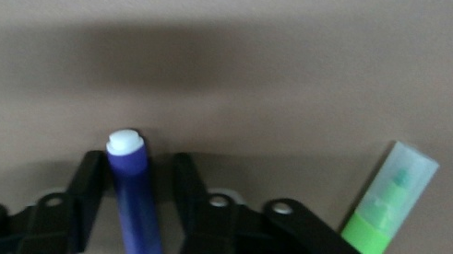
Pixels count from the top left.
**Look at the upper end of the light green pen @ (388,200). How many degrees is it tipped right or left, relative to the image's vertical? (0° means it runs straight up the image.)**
Right by 34 deg

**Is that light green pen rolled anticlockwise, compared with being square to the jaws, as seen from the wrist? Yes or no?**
No

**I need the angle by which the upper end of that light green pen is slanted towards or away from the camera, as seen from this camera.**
Towards by 12 deg

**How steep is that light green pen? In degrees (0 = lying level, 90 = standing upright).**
1 deg

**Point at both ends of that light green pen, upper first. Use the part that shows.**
(420,152) and (356,248)

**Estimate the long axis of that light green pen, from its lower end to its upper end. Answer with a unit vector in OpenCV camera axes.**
x=0.49, y=-0.83, z=-0.28

